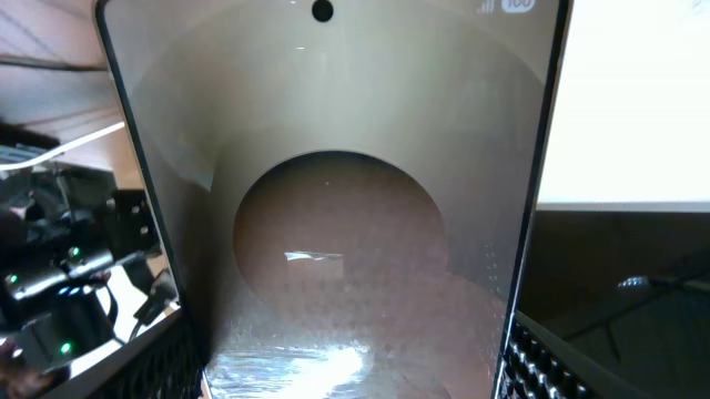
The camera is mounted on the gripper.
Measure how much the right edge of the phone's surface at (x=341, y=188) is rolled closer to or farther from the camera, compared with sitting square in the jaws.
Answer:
0°
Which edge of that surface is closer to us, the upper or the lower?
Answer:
Upper
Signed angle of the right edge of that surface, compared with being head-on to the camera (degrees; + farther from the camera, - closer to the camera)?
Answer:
-3
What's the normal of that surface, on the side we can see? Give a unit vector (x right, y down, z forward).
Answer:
[-0.01, 0.37, -0.93]
